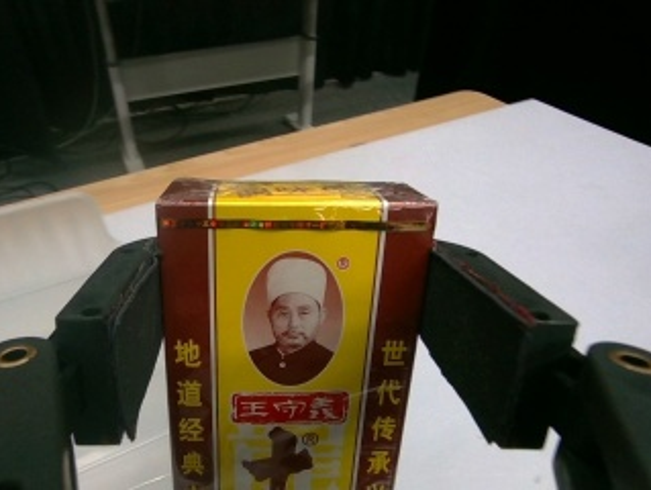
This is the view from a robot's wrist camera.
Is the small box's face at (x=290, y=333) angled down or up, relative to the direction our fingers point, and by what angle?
up by 3 degrees

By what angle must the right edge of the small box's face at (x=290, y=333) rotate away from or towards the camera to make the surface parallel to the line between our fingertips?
turn it towards the camera by 1 degree

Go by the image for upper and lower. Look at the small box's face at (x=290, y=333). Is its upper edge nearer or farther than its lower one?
nearer

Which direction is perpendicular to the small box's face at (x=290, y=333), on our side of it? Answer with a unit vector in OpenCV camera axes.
x=0.18, y=0.25, z=-0.95

